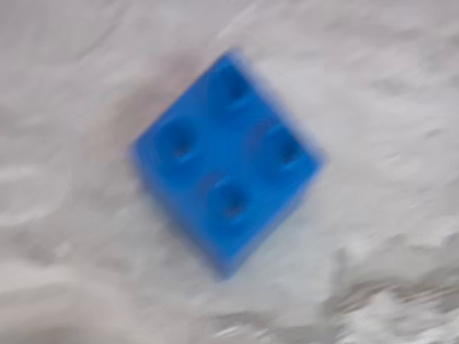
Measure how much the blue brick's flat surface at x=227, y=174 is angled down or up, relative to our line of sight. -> up by 25 deg
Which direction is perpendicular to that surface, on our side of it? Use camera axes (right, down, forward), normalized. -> (-0.10, -0.42, -0.90)
